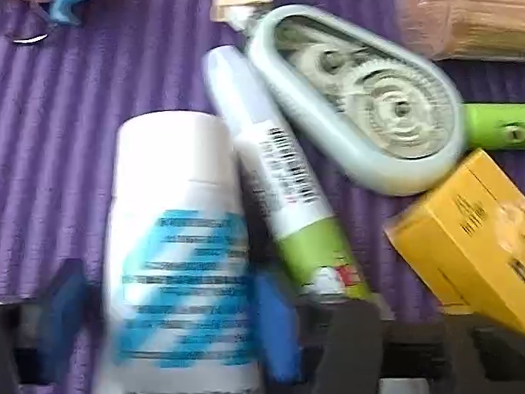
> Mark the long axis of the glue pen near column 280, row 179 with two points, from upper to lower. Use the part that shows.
column 215, row 47 and column 341, row 311
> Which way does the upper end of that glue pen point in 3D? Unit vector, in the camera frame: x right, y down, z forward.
x=-0.40, y=-0.86, z=0.31
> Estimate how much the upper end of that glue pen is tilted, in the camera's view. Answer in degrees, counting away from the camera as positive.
20
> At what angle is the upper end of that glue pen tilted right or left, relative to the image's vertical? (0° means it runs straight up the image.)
Left by 25 degrees
